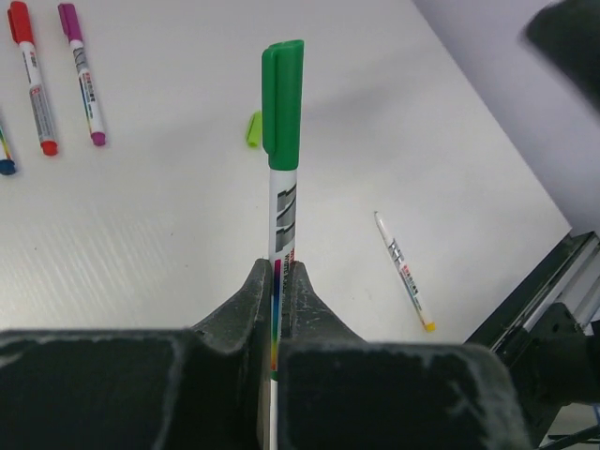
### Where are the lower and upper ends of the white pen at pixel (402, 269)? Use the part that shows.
(431, 331) and (375, 211)

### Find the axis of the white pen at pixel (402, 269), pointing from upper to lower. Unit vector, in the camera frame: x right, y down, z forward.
x=0.37, y=0.90, z=-0.25

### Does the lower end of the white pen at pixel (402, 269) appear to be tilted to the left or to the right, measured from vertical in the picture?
to the right

